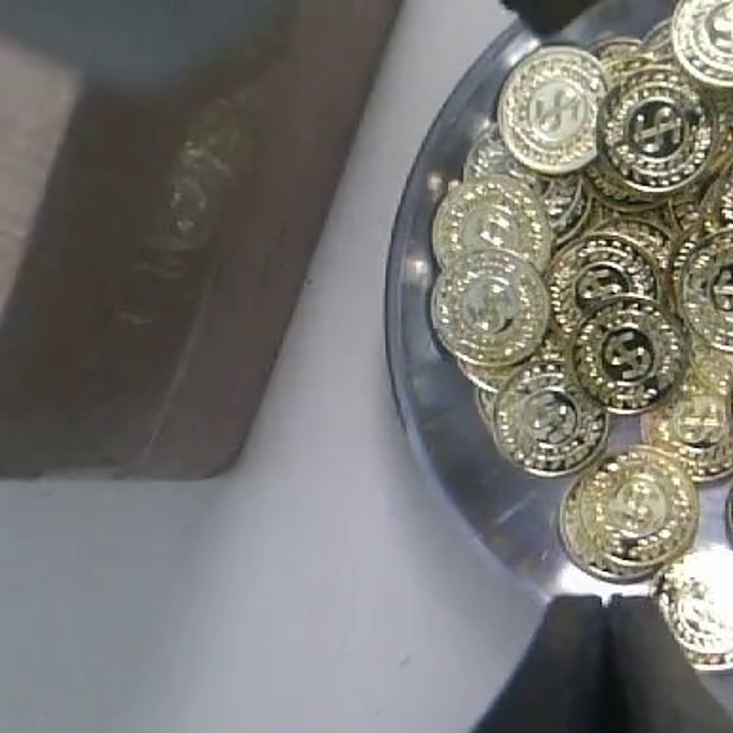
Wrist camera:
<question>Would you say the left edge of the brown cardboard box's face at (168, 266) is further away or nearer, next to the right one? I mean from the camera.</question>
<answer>Nearer.</answer>
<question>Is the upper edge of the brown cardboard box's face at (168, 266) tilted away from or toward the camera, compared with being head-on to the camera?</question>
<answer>Toward.</answer>
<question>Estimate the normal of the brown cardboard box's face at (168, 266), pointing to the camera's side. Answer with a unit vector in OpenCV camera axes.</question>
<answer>(0.87, 0.31, -0.39)</answer>
